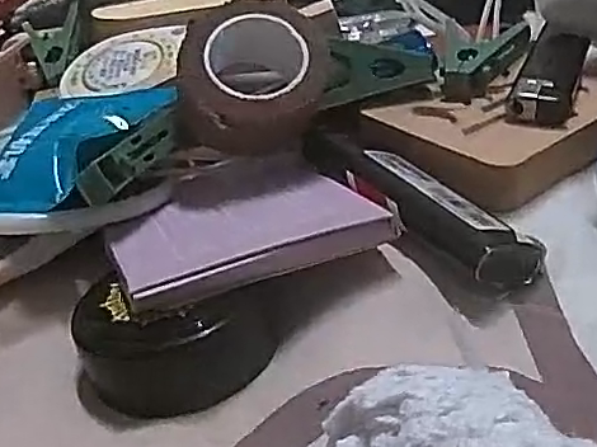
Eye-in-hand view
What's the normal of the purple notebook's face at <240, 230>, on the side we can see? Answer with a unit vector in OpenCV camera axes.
x=-0.14, y=-0.93, z=-0.34
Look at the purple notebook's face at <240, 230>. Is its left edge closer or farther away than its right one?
Farther away.
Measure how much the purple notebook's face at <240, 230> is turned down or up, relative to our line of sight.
Up by 70 deg.
